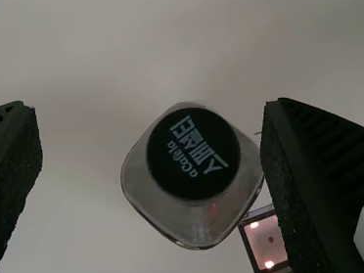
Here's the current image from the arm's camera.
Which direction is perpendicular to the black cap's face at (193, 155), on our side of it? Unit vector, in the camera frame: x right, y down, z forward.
[-0.04, -0.24, -0.97]
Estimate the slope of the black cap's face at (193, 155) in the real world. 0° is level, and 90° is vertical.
1°
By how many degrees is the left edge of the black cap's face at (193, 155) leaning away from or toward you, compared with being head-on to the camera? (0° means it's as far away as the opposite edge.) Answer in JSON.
{"direction": "away", "degrees": 1}
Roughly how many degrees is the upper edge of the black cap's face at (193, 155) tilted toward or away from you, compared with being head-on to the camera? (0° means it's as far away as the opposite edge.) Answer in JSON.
{"direction": "away", "degrees": 11}
